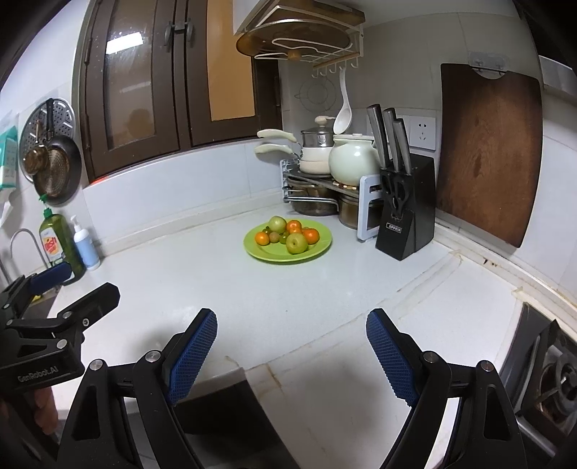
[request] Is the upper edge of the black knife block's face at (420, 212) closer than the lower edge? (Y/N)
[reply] Y
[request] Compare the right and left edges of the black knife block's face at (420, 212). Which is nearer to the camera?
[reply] left
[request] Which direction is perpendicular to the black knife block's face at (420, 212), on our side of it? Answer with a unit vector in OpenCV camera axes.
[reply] x=0.49, y=0.35, z=-0.80
